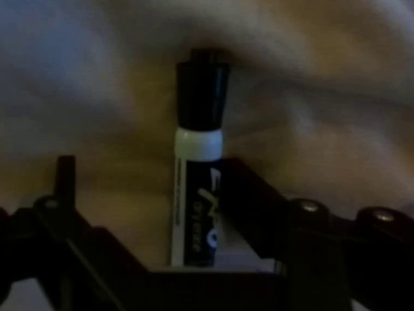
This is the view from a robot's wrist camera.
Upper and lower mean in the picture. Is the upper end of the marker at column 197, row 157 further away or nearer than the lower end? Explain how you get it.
Ends: upper column 203, row 49; lower column 191, row 269
Axis, lower to upper (right, down, forward): (0.07, -0.95, -0.29)
Result: Nearer.
